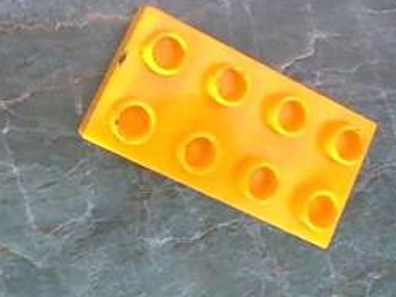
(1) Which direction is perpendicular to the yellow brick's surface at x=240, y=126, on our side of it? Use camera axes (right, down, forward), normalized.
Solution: [0.30, 0.18, -0.94]
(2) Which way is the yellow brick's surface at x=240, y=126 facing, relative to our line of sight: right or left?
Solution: Right
